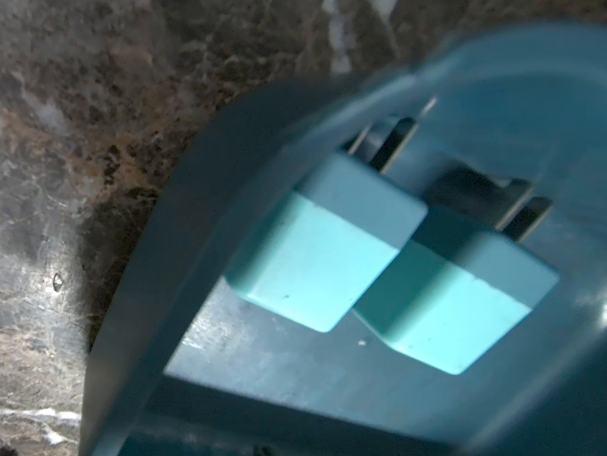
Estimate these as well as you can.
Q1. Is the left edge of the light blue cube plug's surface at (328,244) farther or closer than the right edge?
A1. closer

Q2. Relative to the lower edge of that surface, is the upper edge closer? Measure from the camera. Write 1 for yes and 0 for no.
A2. 1

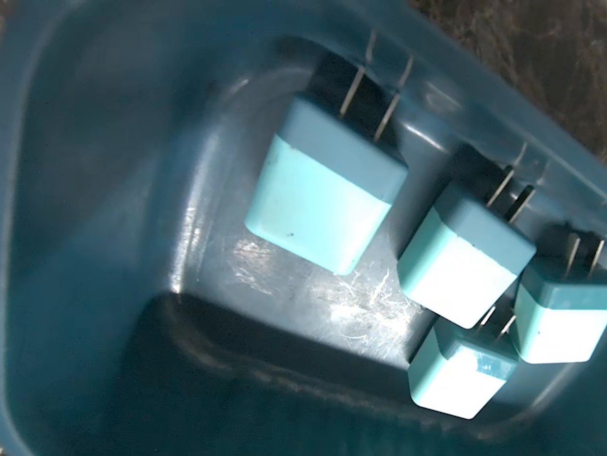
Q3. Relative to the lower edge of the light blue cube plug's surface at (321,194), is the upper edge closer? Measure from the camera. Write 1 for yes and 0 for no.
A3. 1

